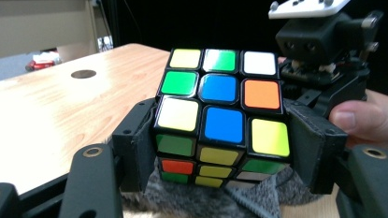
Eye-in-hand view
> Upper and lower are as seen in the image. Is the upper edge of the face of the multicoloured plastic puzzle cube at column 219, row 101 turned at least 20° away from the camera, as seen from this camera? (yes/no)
Yes.
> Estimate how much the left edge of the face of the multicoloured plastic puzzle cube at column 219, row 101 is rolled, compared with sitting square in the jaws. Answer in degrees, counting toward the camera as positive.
-2
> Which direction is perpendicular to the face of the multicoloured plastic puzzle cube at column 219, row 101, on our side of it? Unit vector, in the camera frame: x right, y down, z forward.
(-0.05, -0.52, -0.85)
